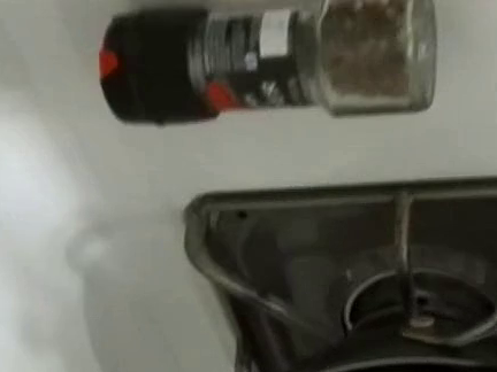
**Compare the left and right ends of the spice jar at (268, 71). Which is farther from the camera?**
Left

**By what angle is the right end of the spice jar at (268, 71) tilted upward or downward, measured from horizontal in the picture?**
2° up

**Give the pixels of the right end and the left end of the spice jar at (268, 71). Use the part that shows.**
(435, 66) and (100, 76)

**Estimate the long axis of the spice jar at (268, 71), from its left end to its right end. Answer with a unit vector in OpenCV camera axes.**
[0.96, -0.01, -0.27]

